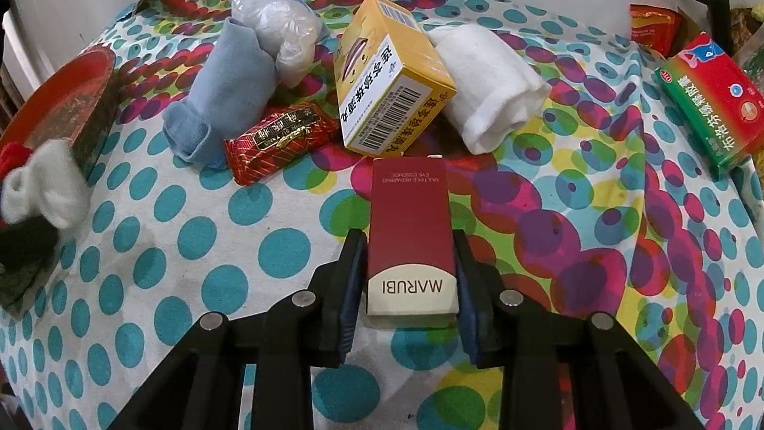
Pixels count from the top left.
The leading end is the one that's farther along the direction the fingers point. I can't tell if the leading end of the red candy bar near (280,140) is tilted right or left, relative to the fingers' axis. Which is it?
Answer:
Right
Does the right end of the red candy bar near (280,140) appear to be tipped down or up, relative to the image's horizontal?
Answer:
Up
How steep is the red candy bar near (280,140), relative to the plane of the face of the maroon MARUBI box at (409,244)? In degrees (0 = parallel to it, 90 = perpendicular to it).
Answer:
1°
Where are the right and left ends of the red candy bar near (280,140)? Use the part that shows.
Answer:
(332,112) and (228,170)
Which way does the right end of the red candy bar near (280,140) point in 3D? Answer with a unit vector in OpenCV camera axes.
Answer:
[0.80, -0.54, 0.26]
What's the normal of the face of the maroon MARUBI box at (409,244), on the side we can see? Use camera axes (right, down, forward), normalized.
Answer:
[-0.07, -0.49, -0.87]
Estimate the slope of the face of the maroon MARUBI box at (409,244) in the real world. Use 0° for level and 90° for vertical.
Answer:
1°
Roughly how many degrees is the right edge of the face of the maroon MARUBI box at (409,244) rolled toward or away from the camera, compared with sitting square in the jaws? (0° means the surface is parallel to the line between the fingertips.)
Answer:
1° toward the camera
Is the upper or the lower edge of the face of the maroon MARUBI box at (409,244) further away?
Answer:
The upper edge
